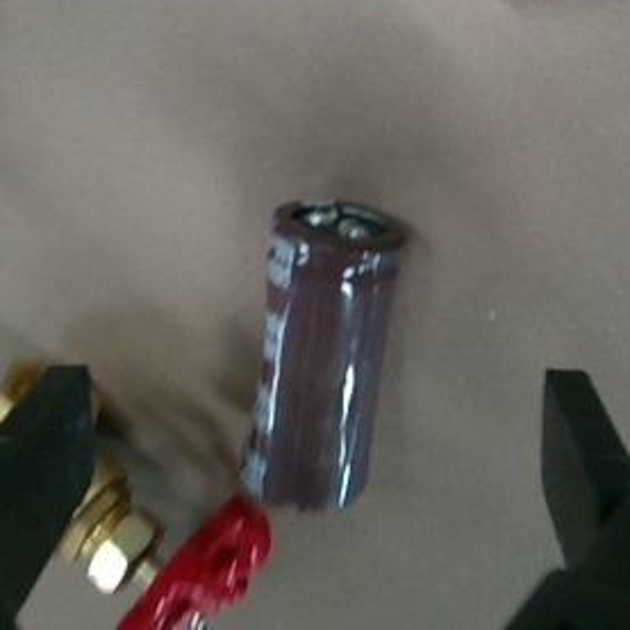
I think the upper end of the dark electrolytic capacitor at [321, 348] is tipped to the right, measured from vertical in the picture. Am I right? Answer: yes
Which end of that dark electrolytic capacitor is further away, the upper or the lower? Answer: the lower end
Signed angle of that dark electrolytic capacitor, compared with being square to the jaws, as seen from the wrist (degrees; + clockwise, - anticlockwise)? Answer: 10
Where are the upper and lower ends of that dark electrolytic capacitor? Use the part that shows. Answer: [343, 201] and [297, 507]
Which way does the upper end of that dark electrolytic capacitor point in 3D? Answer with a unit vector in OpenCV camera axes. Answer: [0.13, -0.93, -0.34]
